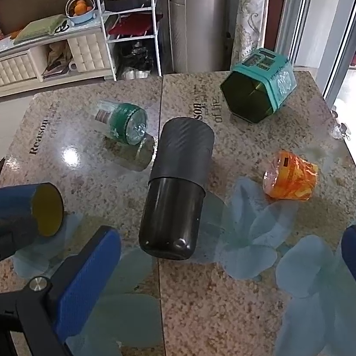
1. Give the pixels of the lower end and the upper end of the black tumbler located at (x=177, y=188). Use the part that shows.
(x=164, y=258) and (x=192, y=118)
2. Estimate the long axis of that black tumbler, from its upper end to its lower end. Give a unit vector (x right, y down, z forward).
(-0.19, 0.90, -0.39)
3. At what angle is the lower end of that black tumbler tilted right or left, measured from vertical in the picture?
11 degrees left.
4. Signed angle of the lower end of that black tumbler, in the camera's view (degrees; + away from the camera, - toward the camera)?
-22
